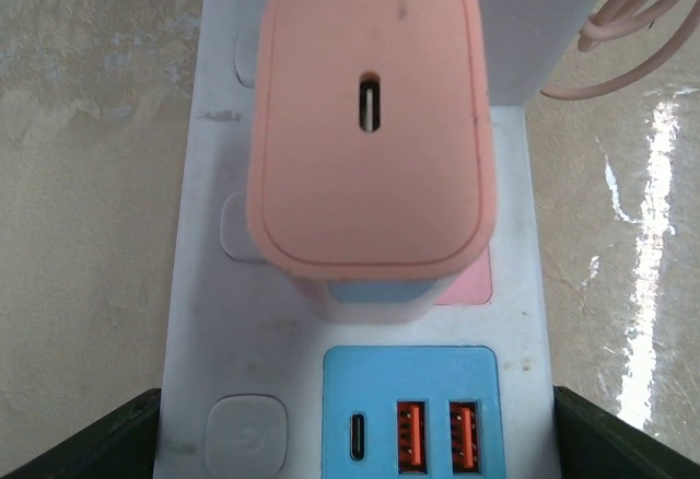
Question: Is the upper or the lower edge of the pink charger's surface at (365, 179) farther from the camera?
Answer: upper

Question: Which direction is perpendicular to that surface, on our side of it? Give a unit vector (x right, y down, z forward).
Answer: [-0.02, -0.23, -0.97]

